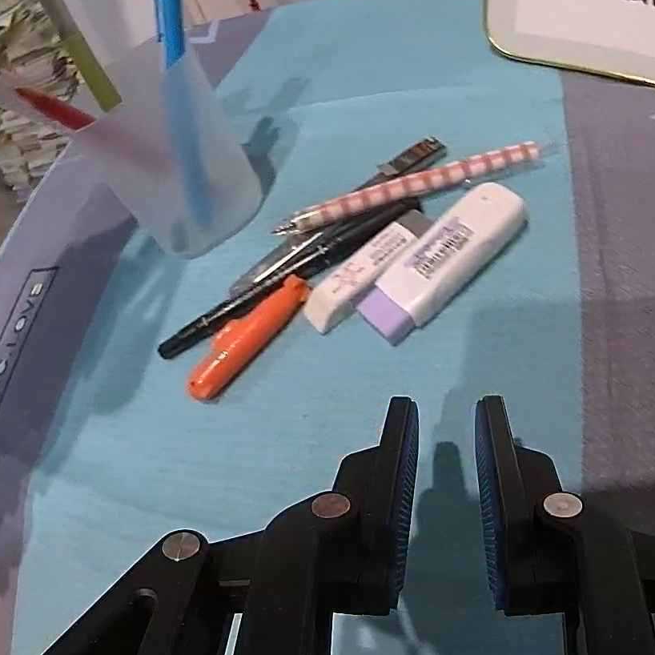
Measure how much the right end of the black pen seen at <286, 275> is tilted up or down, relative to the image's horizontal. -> up by 31°
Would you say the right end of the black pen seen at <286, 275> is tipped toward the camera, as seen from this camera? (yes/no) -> yes
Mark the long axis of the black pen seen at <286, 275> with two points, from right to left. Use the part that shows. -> <417, 200> and <159, 355>
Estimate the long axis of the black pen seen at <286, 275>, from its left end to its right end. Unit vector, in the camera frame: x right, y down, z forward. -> x=0.86, y=-0.50, z=-0.11
